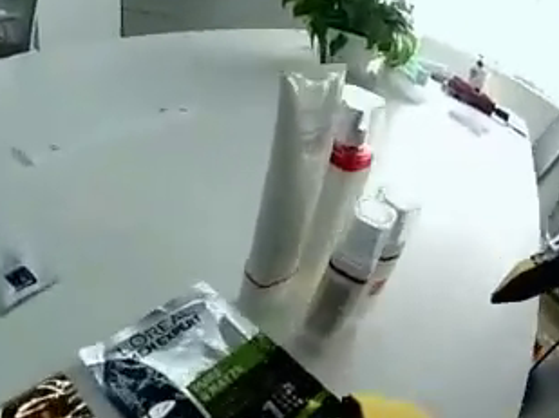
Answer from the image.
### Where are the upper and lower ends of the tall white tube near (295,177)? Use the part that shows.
(317,64) and (263,289)

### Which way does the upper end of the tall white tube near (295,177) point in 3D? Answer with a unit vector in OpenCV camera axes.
(0.22, -0.83, -0.51)

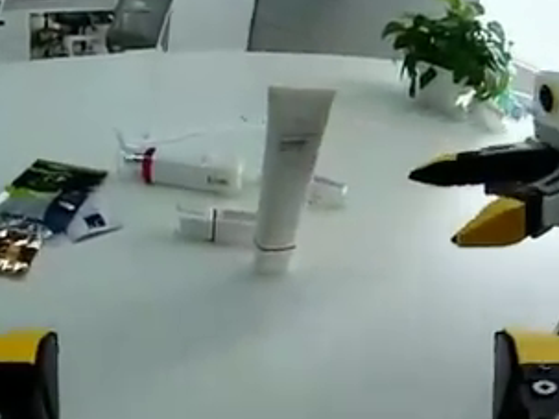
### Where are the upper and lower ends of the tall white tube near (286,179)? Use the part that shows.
(303,85) and (268,274)

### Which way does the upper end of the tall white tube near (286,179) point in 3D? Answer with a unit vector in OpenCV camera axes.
(0.16, -0.84, -0.53)

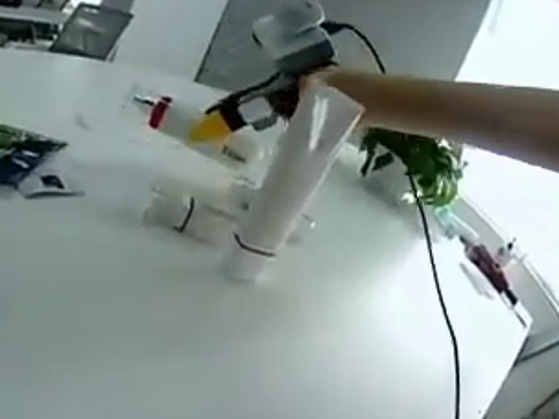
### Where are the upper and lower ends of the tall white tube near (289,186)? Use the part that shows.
(339,92) and (234,279)

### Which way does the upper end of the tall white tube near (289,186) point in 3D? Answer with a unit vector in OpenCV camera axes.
(0.49, -0.82, -0.31)

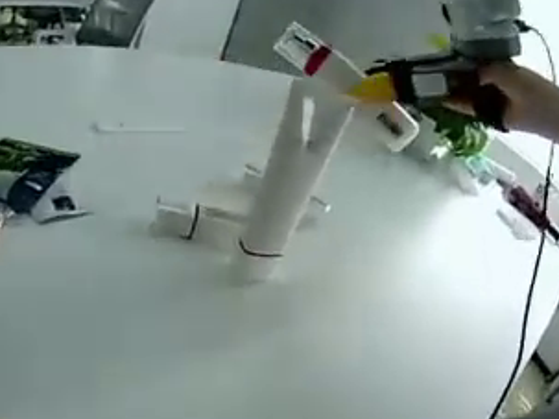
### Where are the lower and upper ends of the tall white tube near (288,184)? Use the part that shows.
(245,279) and (328,89)

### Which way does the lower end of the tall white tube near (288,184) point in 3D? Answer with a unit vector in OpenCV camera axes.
(-0.37, 0.82, 0.43)

